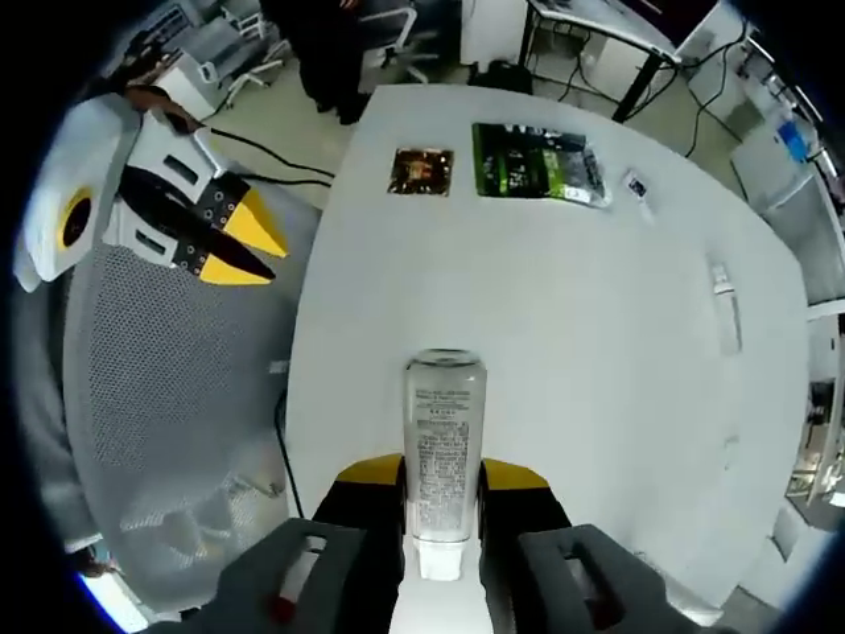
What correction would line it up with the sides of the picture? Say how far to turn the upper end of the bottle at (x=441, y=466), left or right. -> turn it 2° left
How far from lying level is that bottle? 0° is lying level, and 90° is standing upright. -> 11°
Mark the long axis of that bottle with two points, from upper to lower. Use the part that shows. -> (x=445, y=349) and (x=437, y=580)
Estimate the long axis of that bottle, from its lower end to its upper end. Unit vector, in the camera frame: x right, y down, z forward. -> [0.02, -1.00, -0.05]
